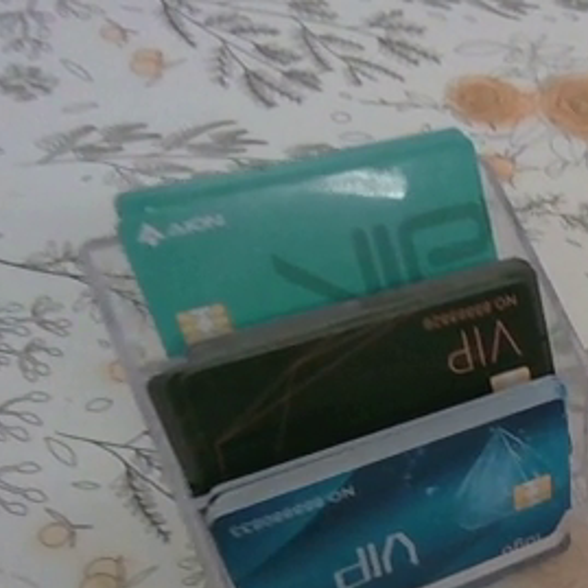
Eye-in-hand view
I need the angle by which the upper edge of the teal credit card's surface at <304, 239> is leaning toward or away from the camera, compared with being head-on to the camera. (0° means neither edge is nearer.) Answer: Away by 3°
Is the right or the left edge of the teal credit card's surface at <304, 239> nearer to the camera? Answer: Left
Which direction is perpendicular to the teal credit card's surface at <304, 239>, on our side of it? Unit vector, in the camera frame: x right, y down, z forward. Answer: x=0.17, y=0.00, z=-0.99
